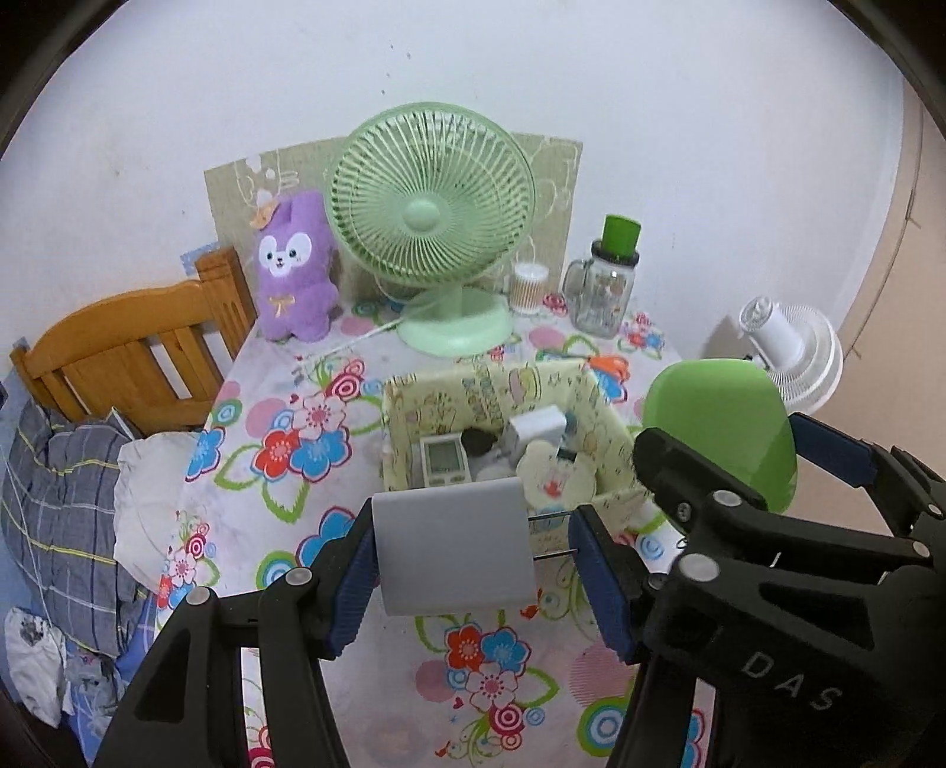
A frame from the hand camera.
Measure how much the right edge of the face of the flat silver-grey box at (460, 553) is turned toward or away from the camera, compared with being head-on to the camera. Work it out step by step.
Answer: Normal (right, down, forward): (-0.04, -0.43, -0.90)
Result: toward by 4 degrees
